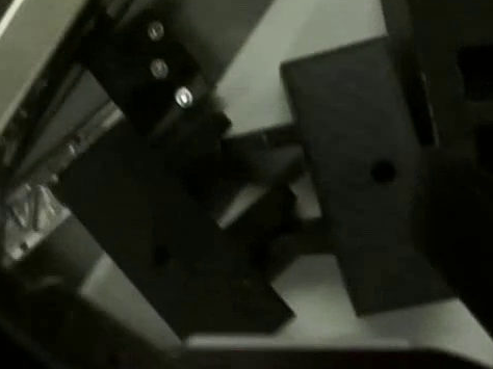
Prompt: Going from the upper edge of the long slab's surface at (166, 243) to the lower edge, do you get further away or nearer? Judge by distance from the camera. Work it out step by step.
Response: Normal (right, down, forward): x=0.15, y=0.11, z=-0.98
Result: further away

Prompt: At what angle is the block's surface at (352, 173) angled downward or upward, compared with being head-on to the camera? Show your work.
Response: Normal (right, down, forward): x=-0.04, y=0.13, z=-0.99
Result: 7 deg downward

